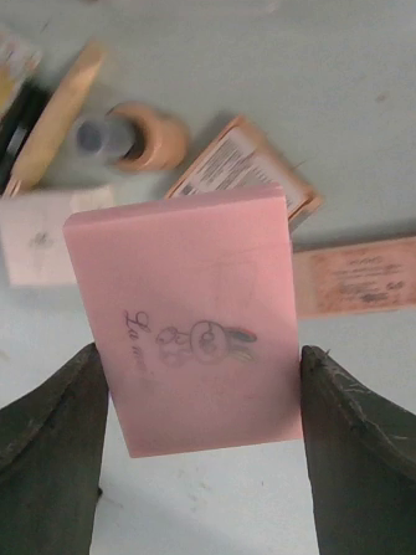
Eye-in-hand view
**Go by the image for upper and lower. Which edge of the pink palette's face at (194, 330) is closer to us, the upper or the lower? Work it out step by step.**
Normal (right, down, forward): (0.00, 0.42, -0.91)
Result: the upper edge

